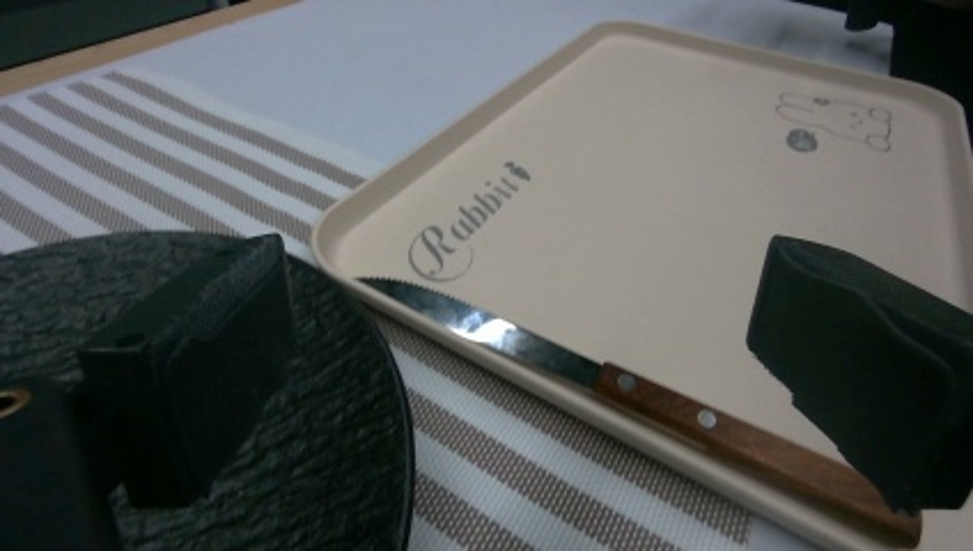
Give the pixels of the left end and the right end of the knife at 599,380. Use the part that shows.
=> 364,273 and 922,527
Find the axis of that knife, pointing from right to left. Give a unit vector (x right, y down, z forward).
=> x=-0.87, y=-0.36, z=0.35
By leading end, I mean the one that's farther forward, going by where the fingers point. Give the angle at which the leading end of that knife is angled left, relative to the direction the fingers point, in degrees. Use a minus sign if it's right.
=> 63
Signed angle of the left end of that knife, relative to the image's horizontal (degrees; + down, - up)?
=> -24
